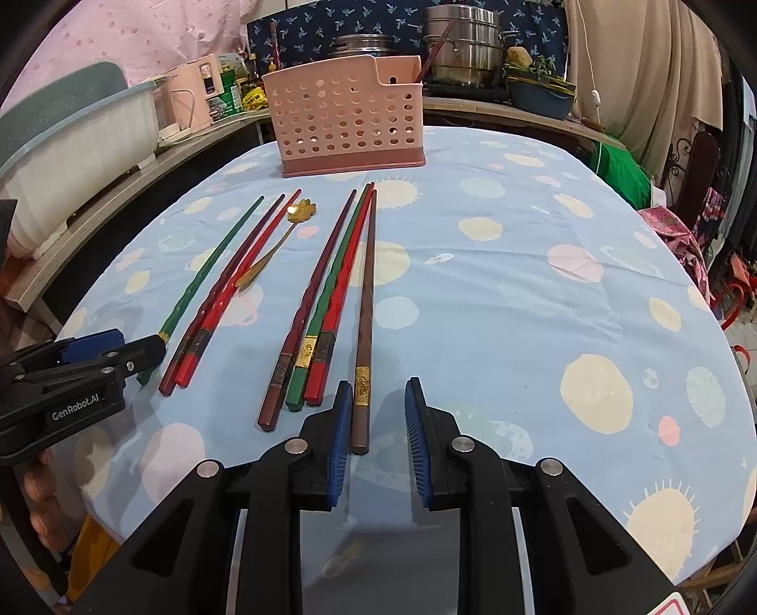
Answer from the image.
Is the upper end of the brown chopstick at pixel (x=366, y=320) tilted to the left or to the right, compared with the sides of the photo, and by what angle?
To the right by 3°.
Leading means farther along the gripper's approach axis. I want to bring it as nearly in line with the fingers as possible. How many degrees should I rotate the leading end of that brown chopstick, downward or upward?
Turn it downward by 33°.
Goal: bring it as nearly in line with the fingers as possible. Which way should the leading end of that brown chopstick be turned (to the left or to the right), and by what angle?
Turn it to the left by 1°.
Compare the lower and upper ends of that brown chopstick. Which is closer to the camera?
The lower end.
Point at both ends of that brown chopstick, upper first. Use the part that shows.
(x=375, y=185) and (x=359, y=455)
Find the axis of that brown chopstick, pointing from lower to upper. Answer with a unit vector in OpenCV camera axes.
(0.02, -0.72, 0.70)
